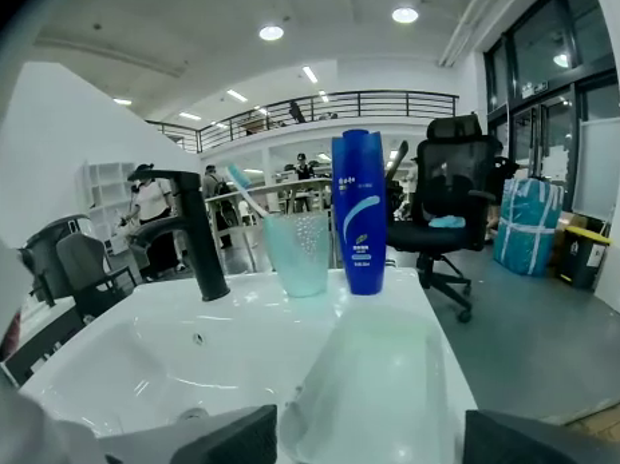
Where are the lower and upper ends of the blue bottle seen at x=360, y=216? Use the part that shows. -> x=367, y=295 and x=354, y=130
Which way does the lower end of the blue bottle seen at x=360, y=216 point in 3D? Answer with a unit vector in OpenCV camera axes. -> (0.16, 0.98, 0.11)
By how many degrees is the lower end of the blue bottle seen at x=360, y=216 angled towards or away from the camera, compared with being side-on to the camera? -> 4° away
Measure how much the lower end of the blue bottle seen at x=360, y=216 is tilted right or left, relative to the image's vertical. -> 5° right
